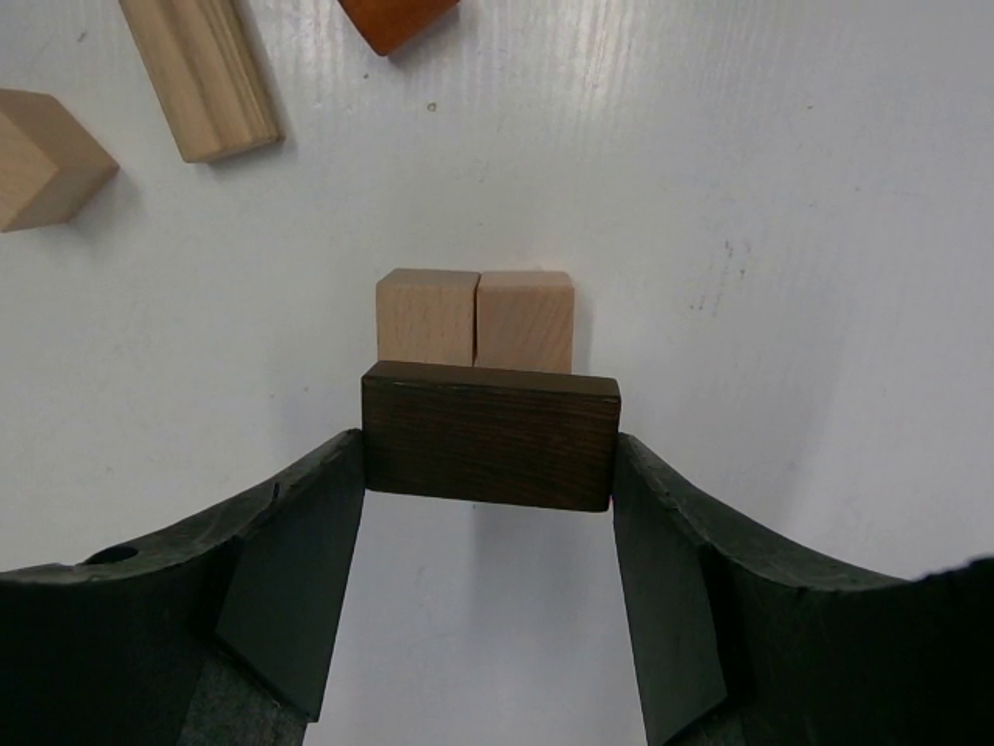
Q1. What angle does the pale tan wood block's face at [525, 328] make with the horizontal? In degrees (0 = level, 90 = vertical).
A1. 2°

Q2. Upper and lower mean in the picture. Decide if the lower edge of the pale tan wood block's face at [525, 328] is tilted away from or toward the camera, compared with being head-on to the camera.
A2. away from the camera

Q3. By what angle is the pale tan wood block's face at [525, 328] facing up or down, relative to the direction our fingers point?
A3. 30° up

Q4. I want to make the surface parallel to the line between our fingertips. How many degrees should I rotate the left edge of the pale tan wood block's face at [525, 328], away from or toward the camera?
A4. 0°

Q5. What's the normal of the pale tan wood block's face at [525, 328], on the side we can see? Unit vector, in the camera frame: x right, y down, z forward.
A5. (-0.03, 0.35, -0.94)

